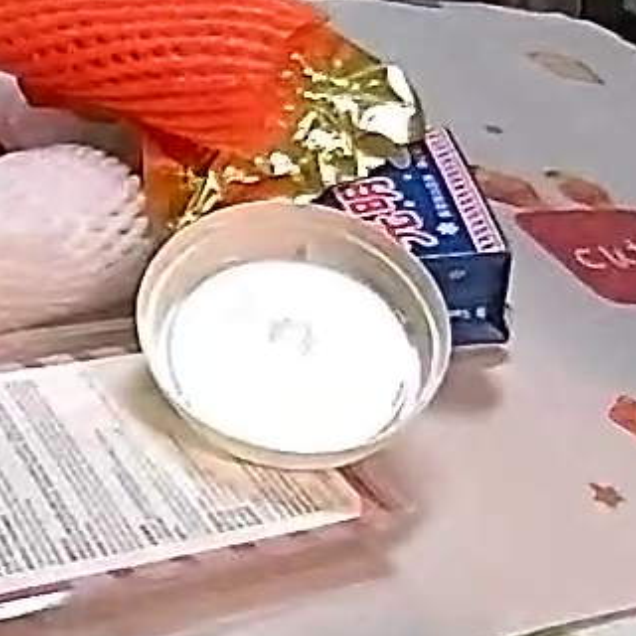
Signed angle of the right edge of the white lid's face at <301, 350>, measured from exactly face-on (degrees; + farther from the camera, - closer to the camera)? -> 6
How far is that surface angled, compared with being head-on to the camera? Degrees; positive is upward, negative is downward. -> 41
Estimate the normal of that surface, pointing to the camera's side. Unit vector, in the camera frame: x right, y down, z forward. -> [0.09, -0.67, -0.74]
